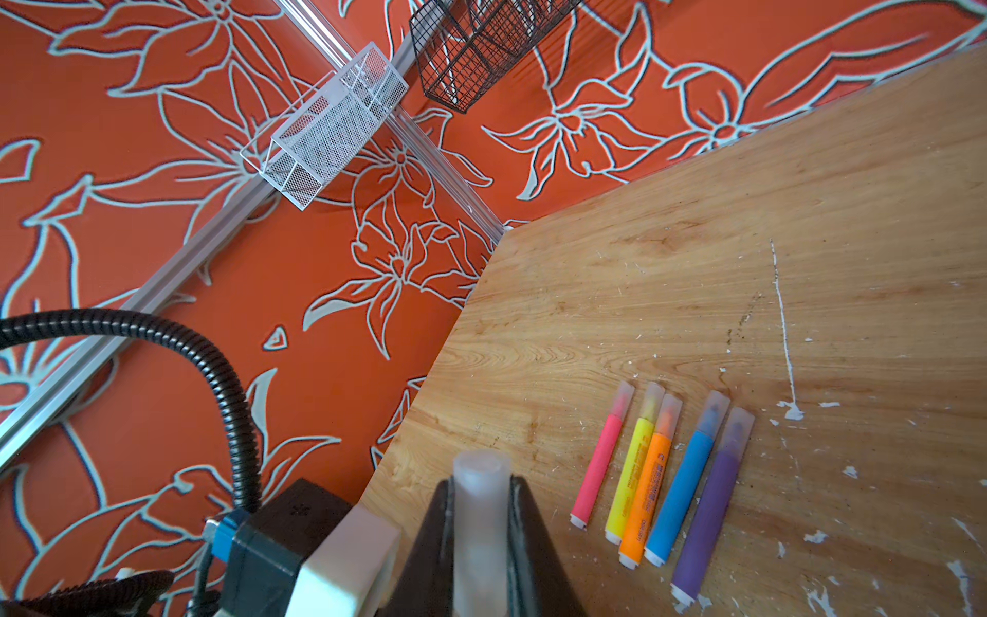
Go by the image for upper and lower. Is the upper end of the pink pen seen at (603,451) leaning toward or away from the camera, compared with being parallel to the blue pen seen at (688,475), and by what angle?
3° away.

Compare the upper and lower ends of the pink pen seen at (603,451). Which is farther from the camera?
Upper.

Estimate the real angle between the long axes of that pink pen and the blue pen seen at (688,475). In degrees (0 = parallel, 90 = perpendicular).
6°.

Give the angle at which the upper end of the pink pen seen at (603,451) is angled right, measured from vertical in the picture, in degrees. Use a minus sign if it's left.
20

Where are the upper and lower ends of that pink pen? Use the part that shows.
(628,383) and (576,526)

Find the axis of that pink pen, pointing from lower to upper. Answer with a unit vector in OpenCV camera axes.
x=0.48, y=-0.81, z=0.35

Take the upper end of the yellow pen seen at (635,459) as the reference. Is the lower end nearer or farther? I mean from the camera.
Nearer.

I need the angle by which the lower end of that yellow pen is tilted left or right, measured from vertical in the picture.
16° left.

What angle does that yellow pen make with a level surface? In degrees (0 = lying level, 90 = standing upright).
1°.

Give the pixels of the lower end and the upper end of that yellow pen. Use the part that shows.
(611,542) and (657,383)

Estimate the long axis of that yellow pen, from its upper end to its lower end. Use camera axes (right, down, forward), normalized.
x=-0.46, y=0.79, z=-0.40

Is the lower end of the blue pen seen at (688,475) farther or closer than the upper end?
Closer.

